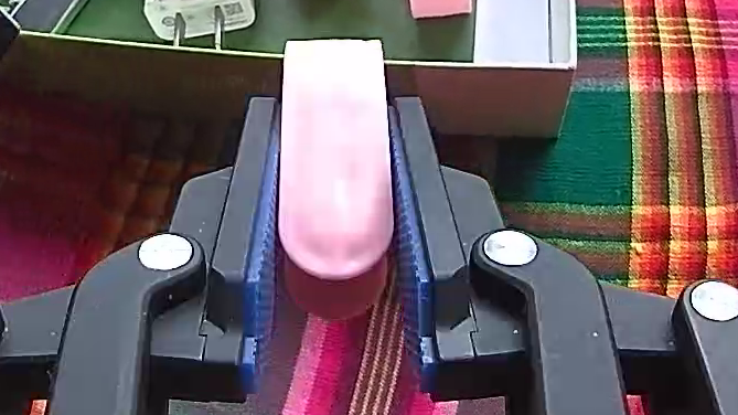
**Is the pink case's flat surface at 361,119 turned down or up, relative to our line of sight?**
up

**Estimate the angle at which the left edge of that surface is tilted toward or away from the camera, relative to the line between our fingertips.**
away by 2 deg

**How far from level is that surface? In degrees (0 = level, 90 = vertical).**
8 deg

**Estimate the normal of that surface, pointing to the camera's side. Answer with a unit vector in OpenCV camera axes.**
x=0.02, y=-0.39, z=-0.92

